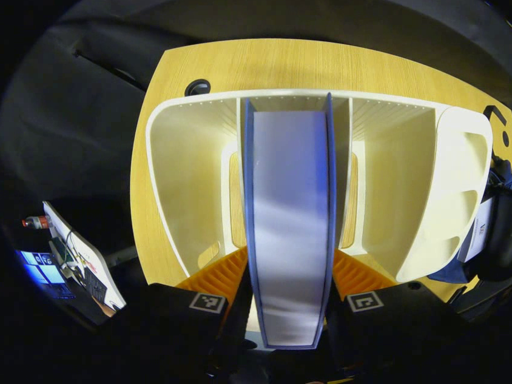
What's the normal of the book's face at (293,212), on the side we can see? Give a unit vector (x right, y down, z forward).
(-0.21, 0.09, -0.97)
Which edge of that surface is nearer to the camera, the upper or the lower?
upper
